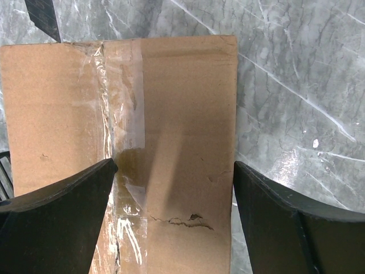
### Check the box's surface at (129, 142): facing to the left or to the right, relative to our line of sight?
to the left

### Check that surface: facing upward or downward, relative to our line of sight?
downward

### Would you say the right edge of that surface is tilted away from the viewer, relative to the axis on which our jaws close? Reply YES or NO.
NO

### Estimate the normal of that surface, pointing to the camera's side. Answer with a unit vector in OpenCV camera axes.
(-0.21, 0.14, -0.97)

